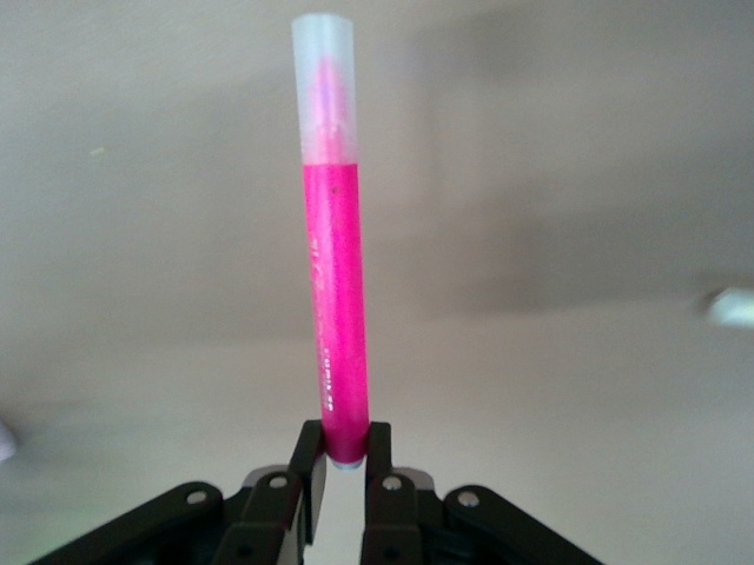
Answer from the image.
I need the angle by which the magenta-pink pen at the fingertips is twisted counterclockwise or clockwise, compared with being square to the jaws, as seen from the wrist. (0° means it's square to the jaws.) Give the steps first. Ends: lower <350, 468>; upper <317, 14>
Axis, upper to lower (right, down, forward): [0.05, 0.96, 0.28]
Fingers: [0.00, -0.11, 0.99]
Result: 2° counterclockwise
